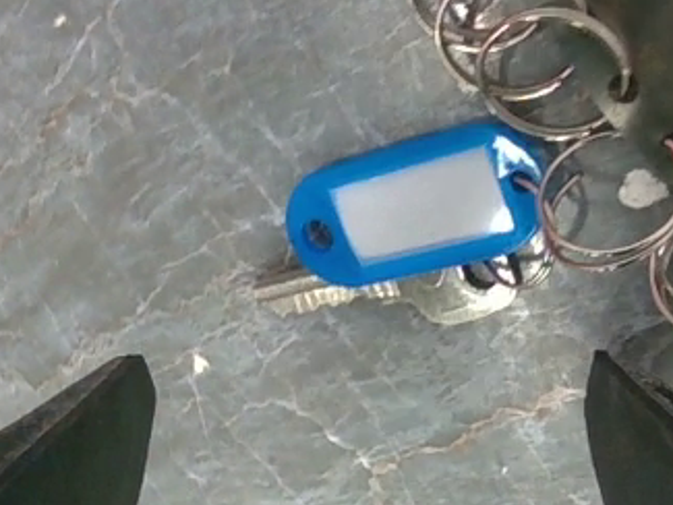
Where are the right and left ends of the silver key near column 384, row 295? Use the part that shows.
column 516, row 300 and column 253, row 290

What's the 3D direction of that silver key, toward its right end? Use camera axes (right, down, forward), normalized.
[0.89, 0.01, -0.45]

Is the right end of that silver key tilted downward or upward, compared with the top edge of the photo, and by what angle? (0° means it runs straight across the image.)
Down by 2°

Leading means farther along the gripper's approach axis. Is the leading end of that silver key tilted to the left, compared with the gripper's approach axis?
Yes

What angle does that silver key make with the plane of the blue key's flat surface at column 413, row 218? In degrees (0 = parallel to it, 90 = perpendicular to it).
1°

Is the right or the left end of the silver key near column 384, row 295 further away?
Left

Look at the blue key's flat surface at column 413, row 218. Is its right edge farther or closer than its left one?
Closer

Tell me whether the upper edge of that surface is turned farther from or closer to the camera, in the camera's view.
Closer

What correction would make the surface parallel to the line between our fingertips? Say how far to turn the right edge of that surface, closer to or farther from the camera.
Turn it farther from the camera by 22°

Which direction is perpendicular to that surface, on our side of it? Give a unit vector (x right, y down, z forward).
[-0.41, 0.37, -0.84]

